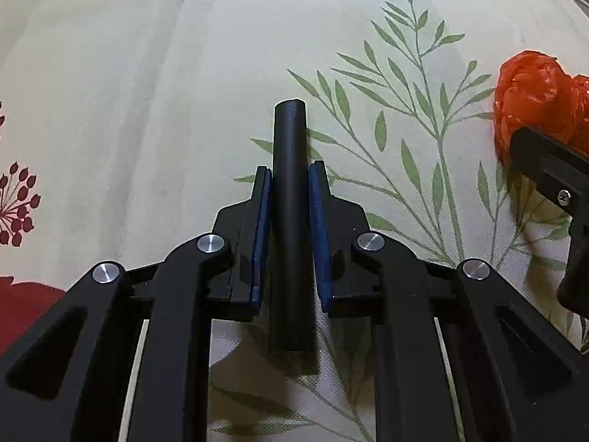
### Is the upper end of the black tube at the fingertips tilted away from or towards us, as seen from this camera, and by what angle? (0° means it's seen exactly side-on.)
away from us by 19°

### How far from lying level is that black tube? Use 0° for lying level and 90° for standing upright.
1°

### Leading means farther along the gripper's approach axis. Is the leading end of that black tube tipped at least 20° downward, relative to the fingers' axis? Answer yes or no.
no

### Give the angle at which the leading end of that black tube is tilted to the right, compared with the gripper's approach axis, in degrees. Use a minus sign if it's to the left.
-1

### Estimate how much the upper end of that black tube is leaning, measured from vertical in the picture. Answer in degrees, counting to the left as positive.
2

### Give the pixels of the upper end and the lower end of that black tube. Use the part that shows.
(288, 99) and (295, 352)

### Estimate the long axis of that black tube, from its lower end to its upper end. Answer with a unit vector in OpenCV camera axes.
x=-0.03, y=-0.95, z=0.31

